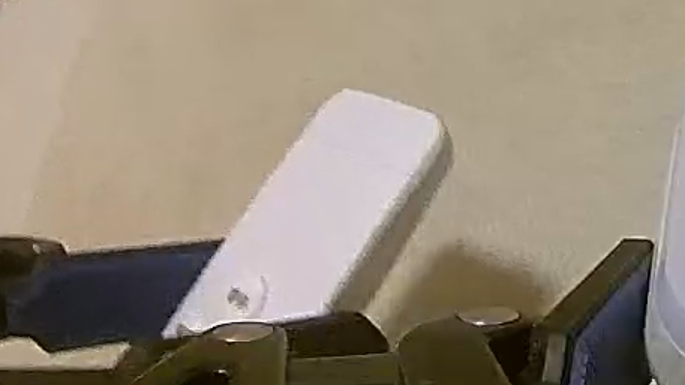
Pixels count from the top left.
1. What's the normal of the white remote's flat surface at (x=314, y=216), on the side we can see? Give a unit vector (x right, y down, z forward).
(-0.46, -0.58, -0.67)
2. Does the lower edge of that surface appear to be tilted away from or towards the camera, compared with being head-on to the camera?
Towards.
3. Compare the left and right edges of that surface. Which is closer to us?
Right.
